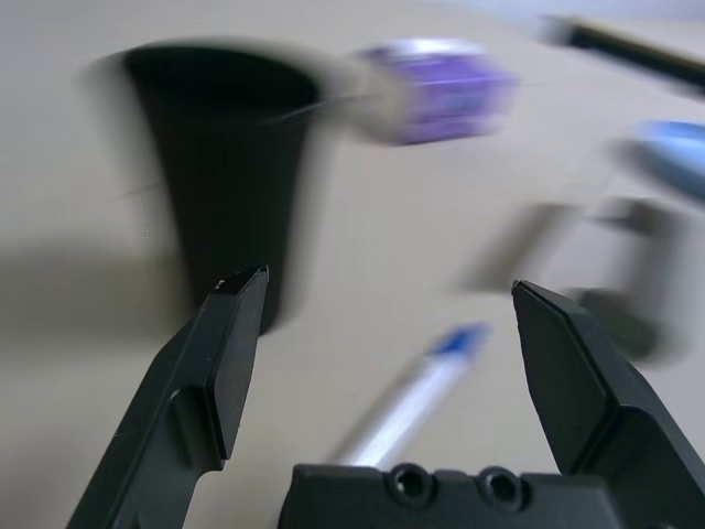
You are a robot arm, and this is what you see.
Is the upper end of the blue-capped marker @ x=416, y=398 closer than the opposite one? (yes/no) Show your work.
Ends: upper x=483, y=321; lower x=345, y=478
Axis, lower to upper (right, down, forward): x=0.64, y=-0.41, z=0.65
Result: No

